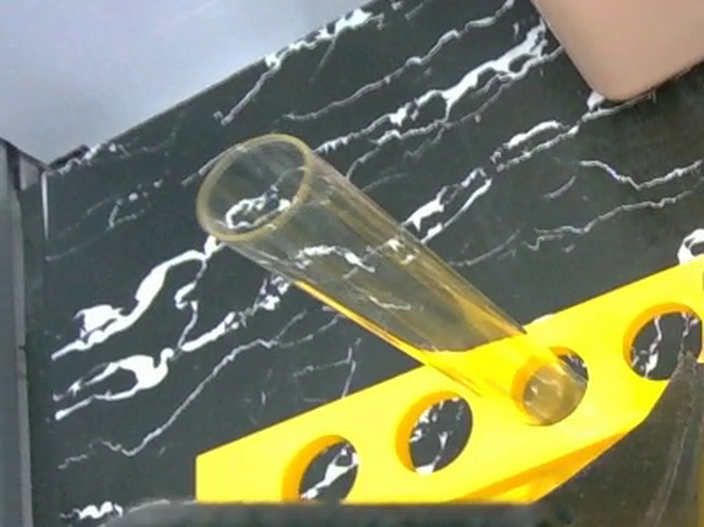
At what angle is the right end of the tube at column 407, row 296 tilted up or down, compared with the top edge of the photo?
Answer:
down by 36°
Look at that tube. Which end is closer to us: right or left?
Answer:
left
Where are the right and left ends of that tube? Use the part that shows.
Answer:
column 570, row 413 and column 218, row 158
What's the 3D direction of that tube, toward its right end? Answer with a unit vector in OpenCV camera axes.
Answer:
x=0.55, y=0.43, z=0.71
